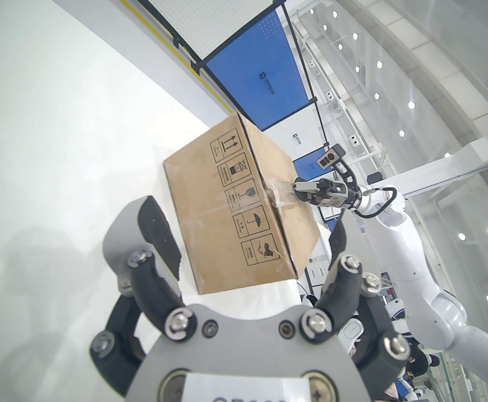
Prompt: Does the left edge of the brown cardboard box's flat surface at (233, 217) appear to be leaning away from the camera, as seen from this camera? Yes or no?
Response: yes

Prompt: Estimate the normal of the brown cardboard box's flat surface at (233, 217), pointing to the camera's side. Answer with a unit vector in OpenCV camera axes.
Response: (-0.42, 0.03, -0.91)

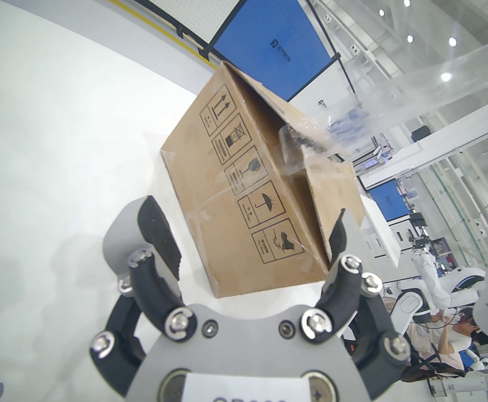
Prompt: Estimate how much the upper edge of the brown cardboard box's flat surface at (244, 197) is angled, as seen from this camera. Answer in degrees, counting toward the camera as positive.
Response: 8

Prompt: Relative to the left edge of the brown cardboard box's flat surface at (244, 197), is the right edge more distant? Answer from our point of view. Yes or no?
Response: no

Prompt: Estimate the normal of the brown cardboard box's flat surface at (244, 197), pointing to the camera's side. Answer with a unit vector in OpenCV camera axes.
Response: (-0.60, 0.13, -0.79)

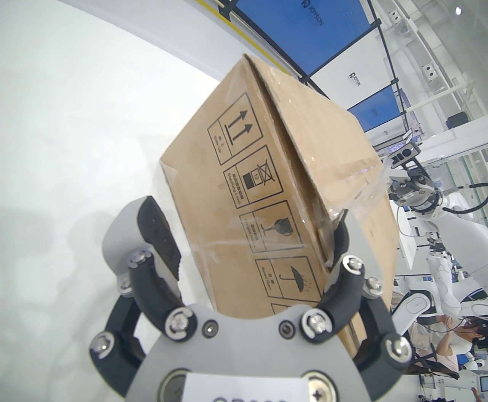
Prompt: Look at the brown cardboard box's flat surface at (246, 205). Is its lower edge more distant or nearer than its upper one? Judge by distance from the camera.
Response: more distant

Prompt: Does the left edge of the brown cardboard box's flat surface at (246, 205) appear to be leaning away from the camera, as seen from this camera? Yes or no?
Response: yes

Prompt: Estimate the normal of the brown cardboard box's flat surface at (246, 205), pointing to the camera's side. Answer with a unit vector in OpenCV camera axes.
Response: (-0.64, 0.21, -0.74)

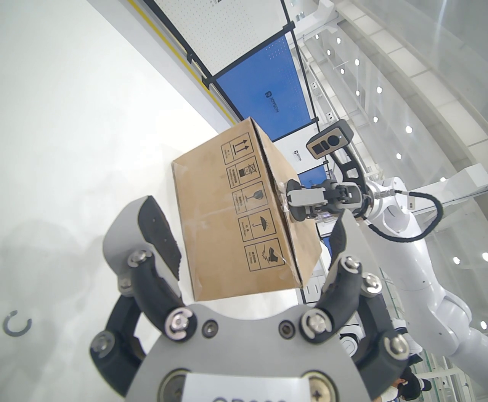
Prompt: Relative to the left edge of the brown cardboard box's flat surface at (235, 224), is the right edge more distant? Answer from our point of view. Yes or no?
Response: no

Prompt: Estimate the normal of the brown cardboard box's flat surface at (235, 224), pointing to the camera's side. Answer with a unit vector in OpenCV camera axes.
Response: (-0.39, -0.14, -0.91)

